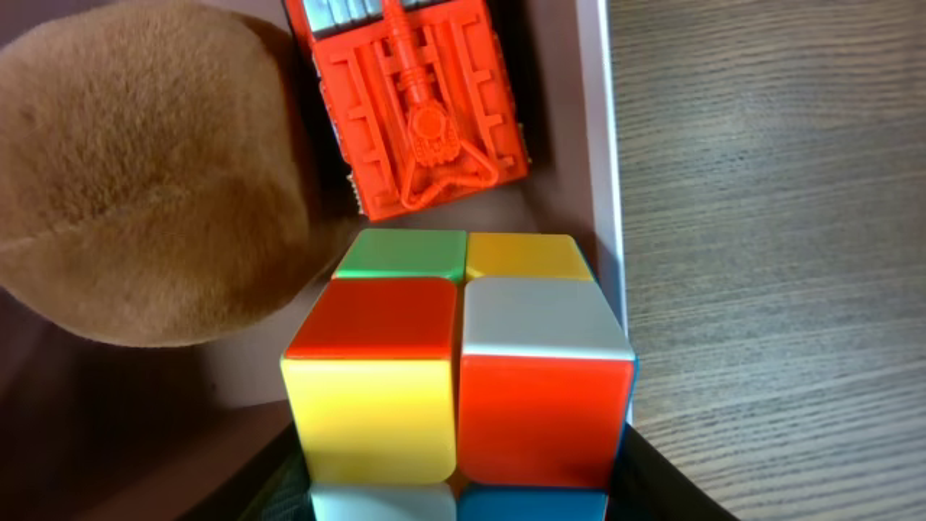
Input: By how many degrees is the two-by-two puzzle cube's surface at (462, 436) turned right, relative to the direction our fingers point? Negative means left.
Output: -1
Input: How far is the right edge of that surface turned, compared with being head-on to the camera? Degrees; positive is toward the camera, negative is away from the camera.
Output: 1
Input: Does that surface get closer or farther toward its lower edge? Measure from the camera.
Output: Farther
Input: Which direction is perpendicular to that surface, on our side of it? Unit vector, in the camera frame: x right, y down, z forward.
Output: x=-0.02, y=0.42, z=-0.91
